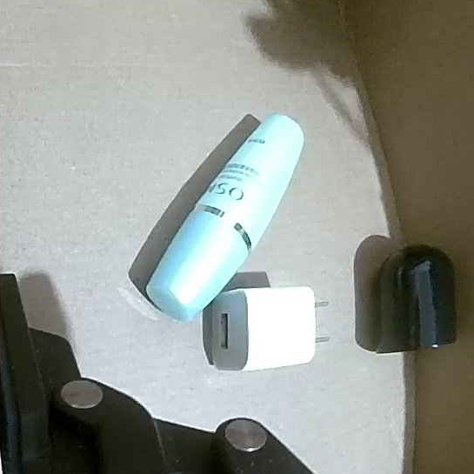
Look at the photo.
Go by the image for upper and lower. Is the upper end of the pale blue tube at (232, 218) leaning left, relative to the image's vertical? no
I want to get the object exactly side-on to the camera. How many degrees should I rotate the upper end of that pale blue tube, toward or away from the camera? turn it 27° toward the camera
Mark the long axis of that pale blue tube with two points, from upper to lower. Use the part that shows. (291, 118) and (166, 313)
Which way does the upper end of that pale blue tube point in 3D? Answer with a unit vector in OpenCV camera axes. x=0.50, y=-0.76, z=0.41
